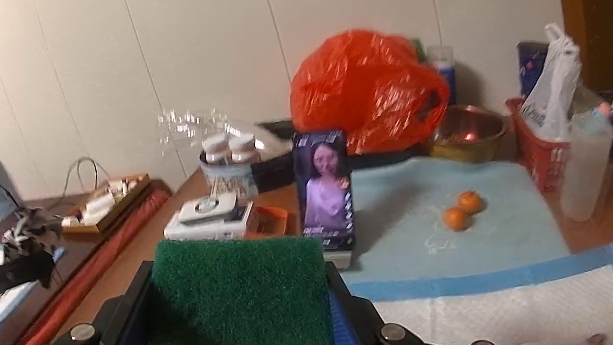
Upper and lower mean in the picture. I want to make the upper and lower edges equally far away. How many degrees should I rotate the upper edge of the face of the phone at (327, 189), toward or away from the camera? turn it away from the camera by 4 deg
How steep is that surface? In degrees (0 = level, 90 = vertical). 62 deg
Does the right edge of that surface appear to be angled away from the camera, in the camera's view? nope
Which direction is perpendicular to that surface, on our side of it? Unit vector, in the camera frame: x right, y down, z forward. x=-0.22, y=0.02, z=-0.98
